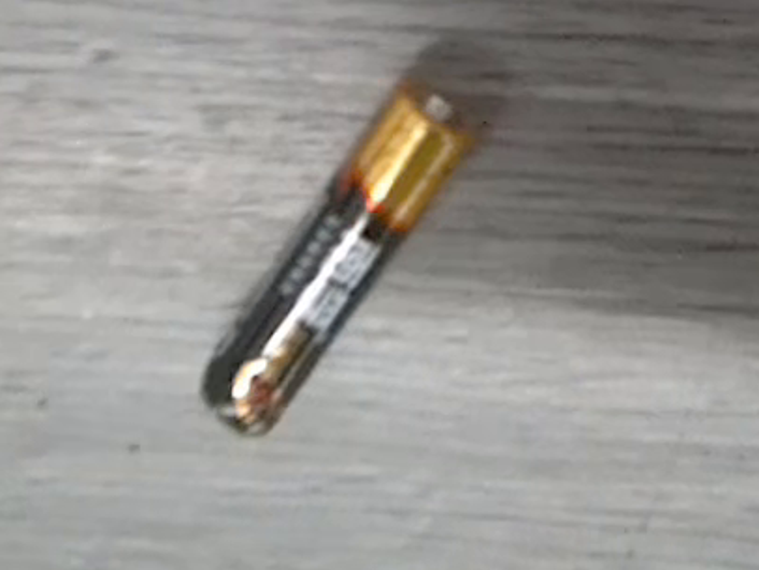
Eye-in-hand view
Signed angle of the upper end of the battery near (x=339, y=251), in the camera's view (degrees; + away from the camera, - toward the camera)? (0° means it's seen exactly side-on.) -26
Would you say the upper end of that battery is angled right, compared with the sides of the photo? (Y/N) Y
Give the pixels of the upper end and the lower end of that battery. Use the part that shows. (x=448, y=95) and (x=222, y=419)
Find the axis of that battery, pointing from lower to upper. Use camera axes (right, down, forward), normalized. [0.55, -0.71, -0.44]
